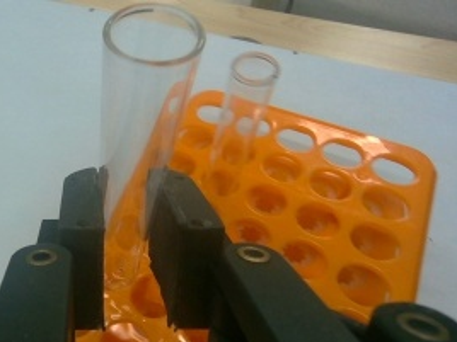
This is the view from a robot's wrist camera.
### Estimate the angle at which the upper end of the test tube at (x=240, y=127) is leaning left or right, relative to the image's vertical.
14° right

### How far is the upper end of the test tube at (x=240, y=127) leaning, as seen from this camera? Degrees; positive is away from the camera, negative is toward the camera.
-60

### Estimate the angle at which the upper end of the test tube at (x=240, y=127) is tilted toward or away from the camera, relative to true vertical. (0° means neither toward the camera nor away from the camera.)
16° toward

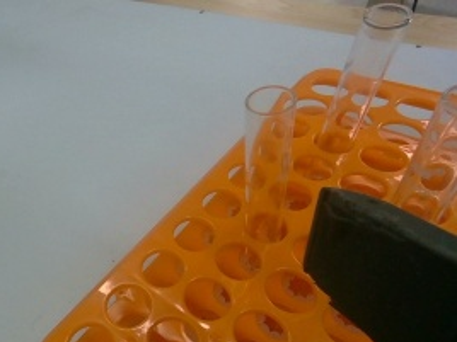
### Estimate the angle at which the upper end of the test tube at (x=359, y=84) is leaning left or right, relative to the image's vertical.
24° right

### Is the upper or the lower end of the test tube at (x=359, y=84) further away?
Lower

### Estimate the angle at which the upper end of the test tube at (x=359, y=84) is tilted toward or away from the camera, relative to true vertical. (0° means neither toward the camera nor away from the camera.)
15° toward

